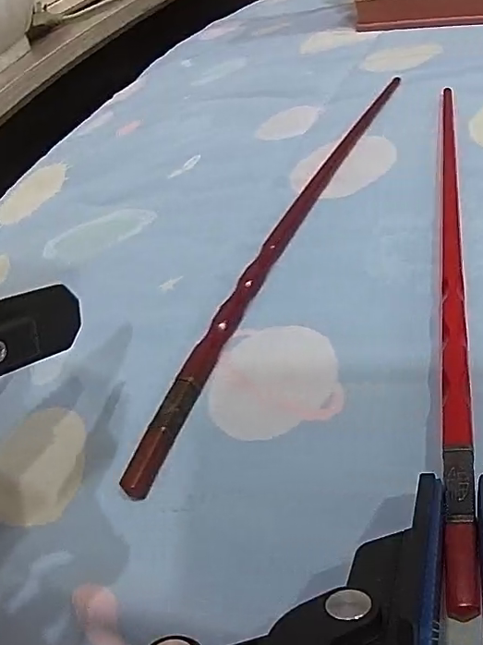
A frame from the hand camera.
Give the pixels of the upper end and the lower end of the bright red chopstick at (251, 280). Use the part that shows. (398, 78) and (129, 496)
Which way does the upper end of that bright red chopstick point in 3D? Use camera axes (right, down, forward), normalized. x=0.45, y=-0.74, z=0.50
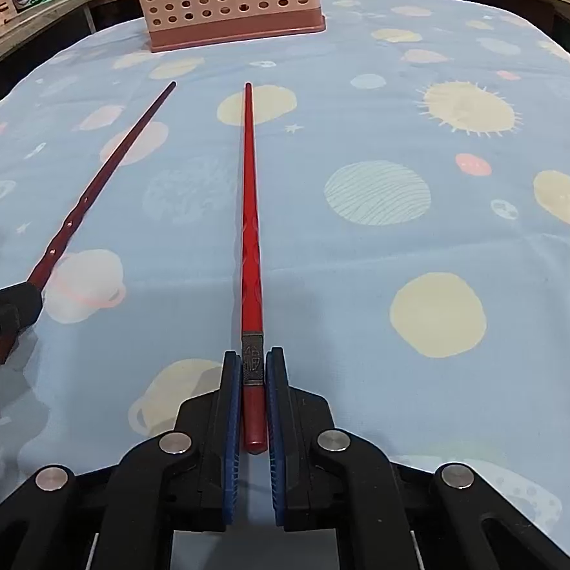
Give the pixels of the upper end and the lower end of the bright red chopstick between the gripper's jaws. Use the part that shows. (247, 82) and (254, 454)
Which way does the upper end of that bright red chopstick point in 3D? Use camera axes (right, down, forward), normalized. x=-0.07, y=-0.76, z=0.64
